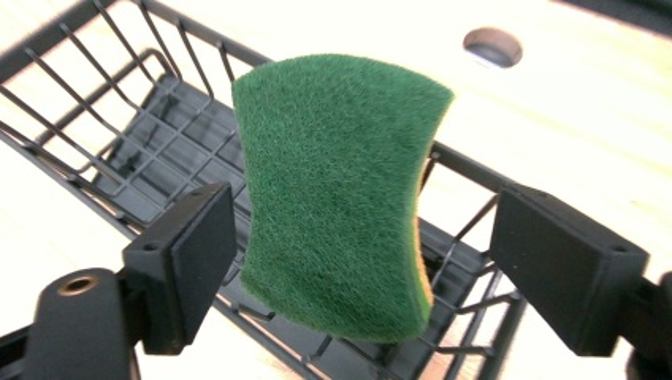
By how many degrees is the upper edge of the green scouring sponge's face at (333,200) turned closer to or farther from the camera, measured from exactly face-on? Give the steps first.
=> Normal (right, down, forward): x=-0.32, y=0.20, z=-0.93
Result: closer by 14 degrees
